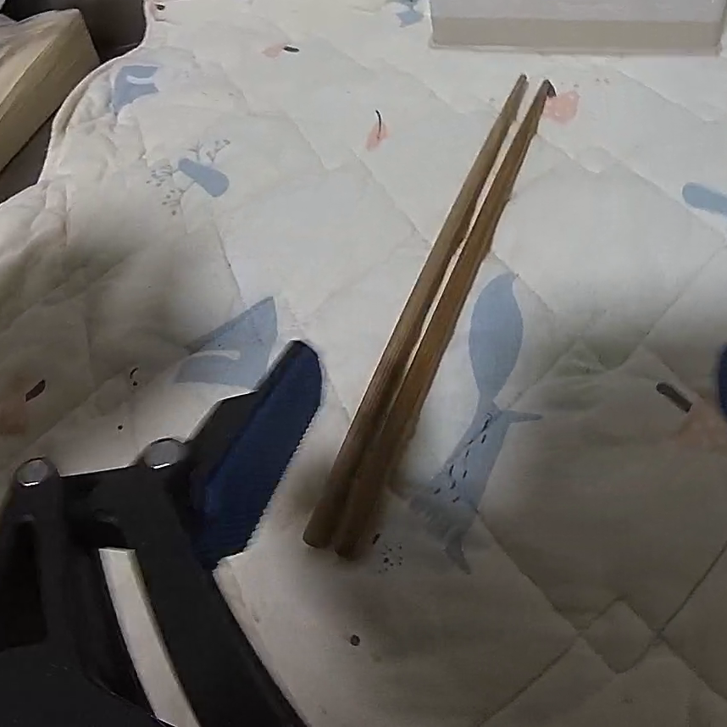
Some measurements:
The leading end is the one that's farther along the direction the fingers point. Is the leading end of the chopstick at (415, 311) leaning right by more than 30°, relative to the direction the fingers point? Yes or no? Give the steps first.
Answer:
Ends: upper (526, 75); lower (313, 547)
Axis, lower to upper (right, down, forward): x=0.41, y=-0.84, z=0.35
Fingers: x=0.26, y=-0.53, z=0.81
Result: No
